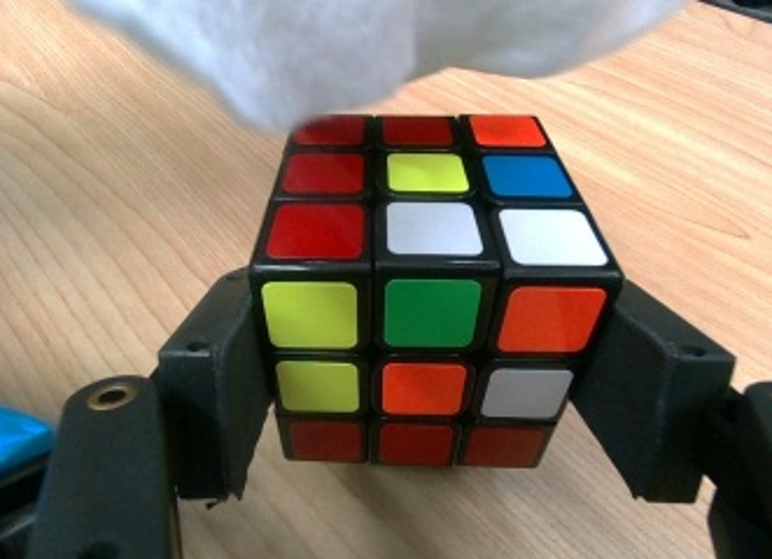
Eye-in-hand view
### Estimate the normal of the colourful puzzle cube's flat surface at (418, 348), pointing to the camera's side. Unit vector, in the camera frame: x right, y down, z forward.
x=0.01, y=0.60, z=-0.80

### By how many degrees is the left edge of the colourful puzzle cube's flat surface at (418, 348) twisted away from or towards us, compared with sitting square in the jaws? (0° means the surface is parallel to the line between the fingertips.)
1 degree away.

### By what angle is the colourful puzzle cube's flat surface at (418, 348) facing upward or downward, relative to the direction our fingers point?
19 degrees down.

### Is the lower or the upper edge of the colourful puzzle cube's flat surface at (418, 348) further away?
Lower.

